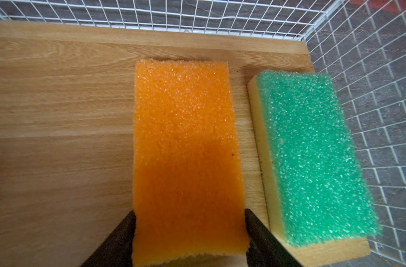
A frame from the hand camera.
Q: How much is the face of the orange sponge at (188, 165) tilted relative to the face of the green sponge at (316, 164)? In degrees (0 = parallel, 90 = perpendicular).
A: 2 deg
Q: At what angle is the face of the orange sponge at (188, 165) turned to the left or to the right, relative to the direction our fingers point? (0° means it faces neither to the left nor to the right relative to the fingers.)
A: 9 deg right
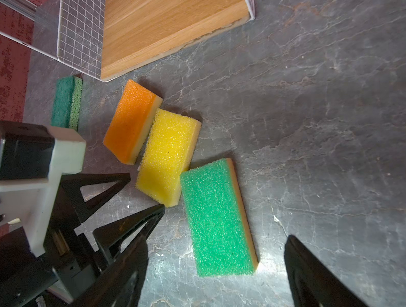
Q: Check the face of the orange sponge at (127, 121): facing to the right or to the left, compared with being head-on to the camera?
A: Left
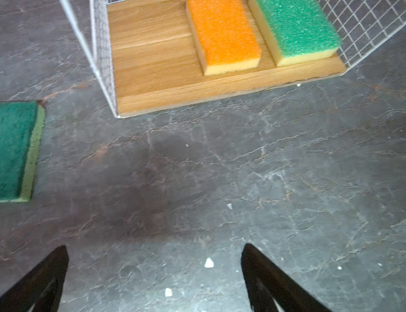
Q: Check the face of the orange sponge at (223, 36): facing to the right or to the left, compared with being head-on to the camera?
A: Right
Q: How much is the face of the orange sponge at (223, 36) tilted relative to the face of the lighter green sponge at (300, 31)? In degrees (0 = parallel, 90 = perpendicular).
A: 1 deg
